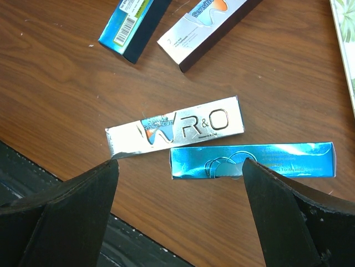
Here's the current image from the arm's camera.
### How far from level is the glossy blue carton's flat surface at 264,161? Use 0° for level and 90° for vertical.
1 degree

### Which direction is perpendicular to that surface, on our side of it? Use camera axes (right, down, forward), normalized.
(-0.25, -0.05, -0.97)

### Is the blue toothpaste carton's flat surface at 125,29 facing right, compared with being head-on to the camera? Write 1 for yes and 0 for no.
0

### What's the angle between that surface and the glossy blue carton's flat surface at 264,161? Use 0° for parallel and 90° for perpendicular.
1 degree

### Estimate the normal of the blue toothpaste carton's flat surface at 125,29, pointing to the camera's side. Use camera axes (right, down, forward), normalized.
(-0.25, -0.03, -0.97)

